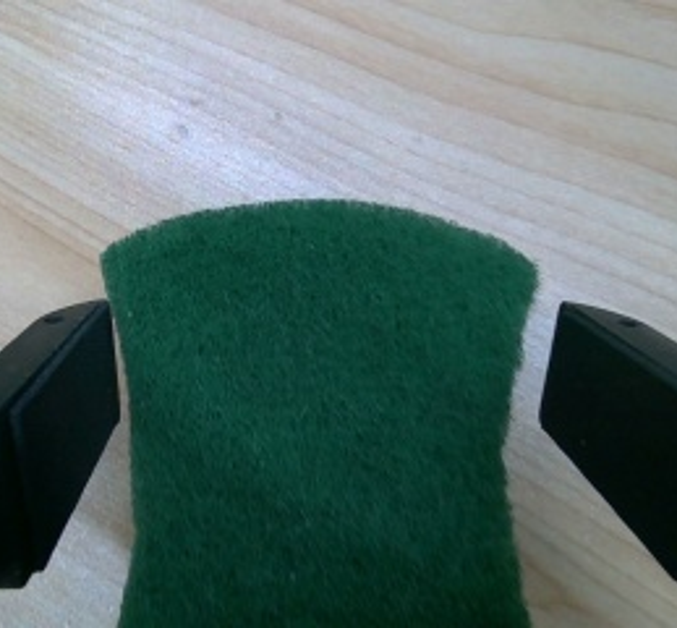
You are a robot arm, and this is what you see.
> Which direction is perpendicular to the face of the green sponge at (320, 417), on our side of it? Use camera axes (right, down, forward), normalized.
(0.12, -0.26, -0.96)
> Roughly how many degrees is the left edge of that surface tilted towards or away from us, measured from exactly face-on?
towards us by 5°
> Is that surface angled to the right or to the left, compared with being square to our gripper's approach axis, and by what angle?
to the right by 1°
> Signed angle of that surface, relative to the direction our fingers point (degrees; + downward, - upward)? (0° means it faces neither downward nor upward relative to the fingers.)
-33
